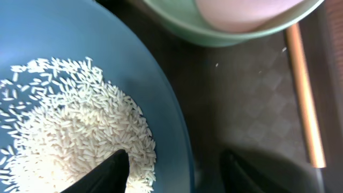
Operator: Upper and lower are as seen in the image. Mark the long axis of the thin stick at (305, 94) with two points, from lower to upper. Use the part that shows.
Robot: (319, 167) and (291, 25)
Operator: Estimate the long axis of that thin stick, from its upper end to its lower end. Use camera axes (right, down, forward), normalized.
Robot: x=0.17, y=0.98, z=-0.03
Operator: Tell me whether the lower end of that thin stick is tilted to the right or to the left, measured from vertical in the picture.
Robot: To the right
